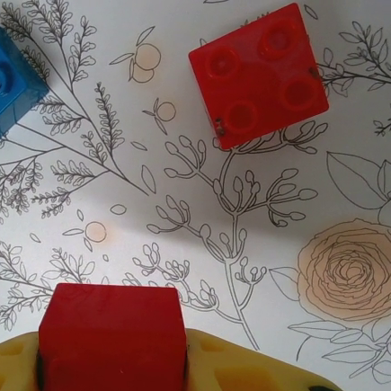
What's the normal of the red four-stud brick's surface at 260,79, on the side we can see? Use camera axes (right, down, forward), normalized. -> x=-0.04, y=0.18, z=-0.98
